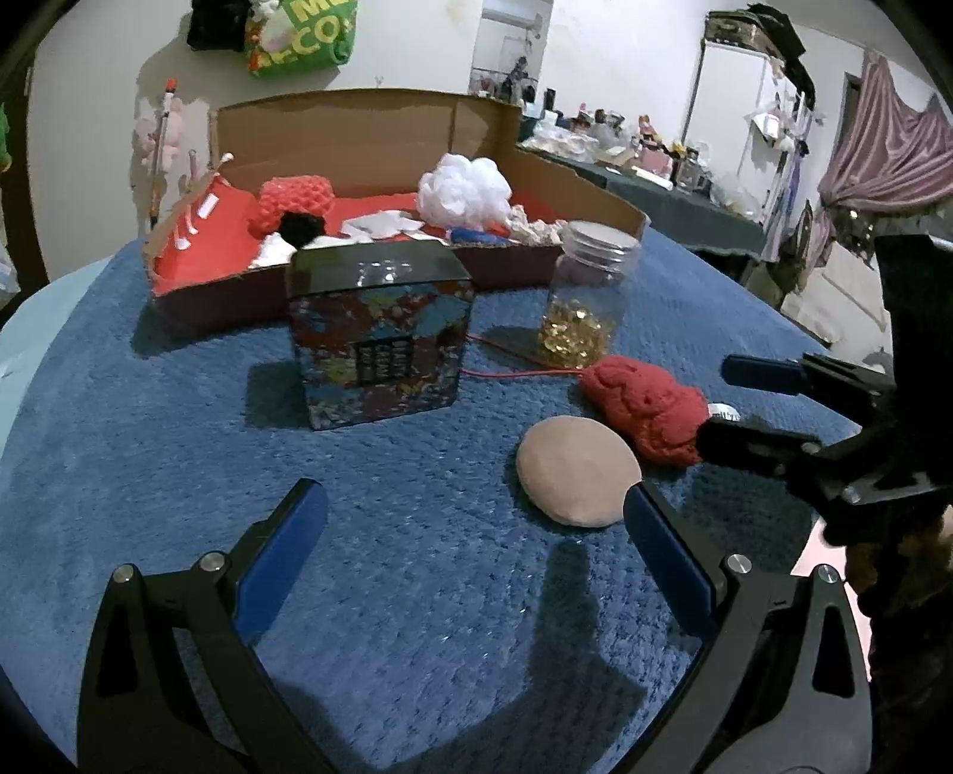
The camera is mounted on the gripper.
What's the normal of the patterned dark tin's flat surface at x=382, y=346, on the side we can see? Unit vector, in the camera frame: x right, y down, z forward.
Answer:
x=0.40, y=0.66, z=-0.64
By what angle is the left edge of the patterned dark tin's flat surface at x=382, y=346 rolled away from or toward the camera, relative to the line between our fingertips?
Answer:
23 degrees toward.
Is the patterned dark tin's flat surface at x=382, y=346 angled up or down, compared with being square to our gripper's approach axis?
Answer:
Down.
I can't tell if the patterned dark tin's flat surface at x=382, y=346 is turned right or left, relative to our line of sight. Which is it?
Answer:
Right.
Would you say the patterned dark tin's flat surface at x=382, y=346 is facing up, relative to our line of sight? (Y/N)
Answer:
N
